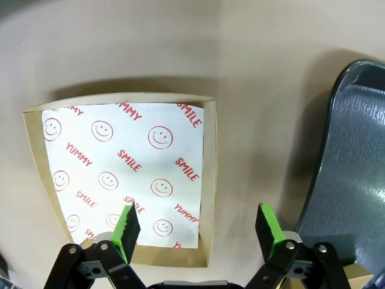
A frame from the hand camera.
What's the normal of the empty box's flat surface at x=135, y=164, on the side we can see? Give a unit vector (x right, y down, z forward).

x=-0.06, y=0.40, z=-0.92

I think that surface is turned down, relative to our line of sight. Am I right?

Yes

